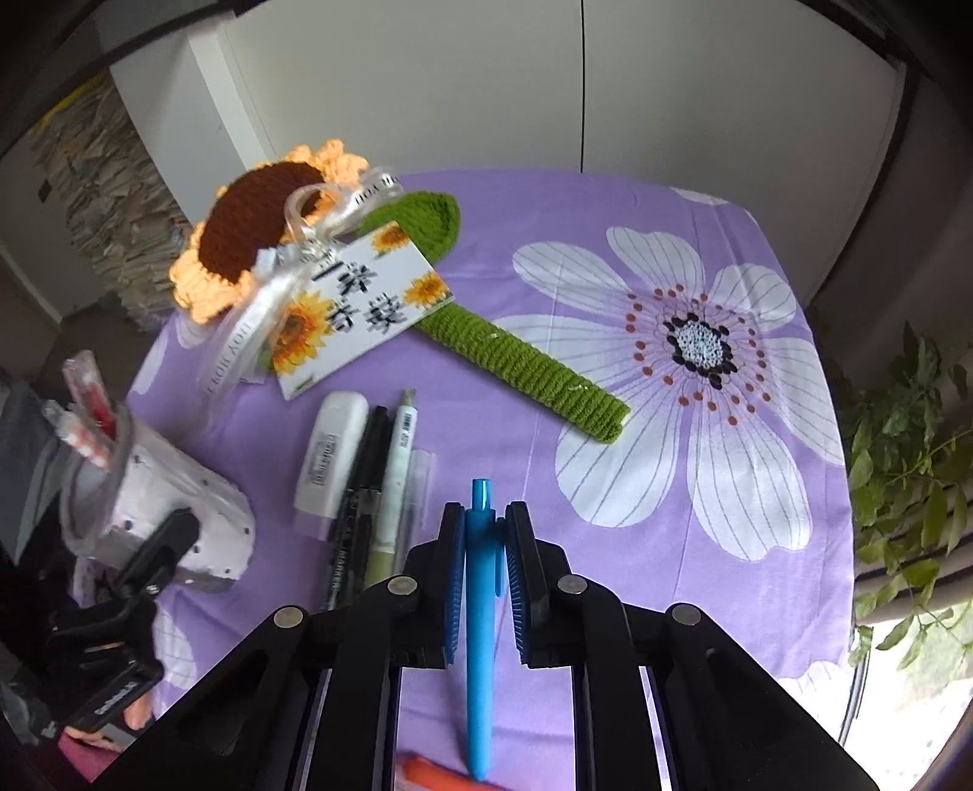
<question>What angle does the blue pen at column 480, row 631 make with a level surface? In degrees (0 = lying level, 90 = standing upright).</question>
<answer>17°</answer>
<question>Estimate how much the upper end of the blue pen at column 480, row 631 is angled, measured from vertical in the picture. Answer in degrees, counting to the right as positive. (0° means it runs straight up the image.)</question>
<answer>1</answer>
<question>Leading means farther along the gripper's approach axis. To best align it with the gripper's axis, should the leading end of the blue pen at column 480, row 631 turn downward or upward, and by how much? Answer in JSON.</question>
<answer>{"turn": "down", "degrees": 65}</answer>
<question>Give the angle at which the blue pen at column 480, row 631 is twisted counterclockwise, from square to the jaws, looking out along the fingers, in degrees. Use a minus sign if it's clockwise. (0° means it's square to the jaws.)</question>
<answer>-1</answer>
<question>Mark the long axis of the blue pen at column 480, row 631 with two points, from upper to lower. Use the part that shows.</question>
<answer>column 483, row 478 and column 477, row 779</answer>
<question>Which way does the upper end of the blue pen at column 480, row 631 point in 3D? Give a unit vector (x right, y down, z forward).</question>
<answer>x=0.02, y=-0.97, z=0.23</answer>
